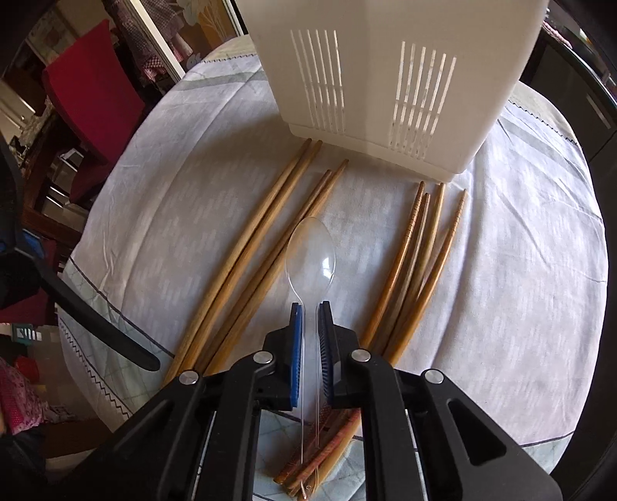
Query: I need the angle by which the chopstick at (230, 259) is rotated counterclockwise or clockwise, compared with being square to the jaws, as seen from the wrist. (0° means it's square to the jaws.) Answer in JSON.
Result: {"direction": "clockwise", "degrees": 32}
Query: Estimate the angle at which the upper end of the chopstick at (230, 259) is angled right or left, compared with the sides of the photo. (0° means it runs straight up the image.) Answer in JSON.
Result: {"direction": "right", "degrees": 30}
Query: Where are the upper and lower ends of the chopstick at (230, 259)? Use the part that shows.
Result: (310, 139) and (165, 387)
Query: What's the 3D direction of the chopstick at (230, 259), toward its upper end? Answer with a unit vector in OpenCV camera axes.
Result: x=0.49, y=-0.85, z=0.18
